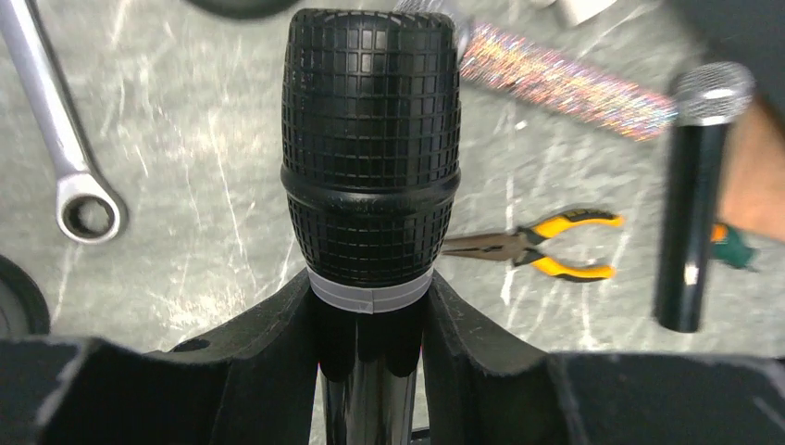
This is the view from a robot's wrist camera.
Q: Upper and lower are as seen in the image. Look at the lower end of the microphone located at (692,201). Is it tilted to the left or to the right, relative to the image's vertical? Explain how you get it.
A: Ends: lower (673,330); upper (714,62)
Result: Left
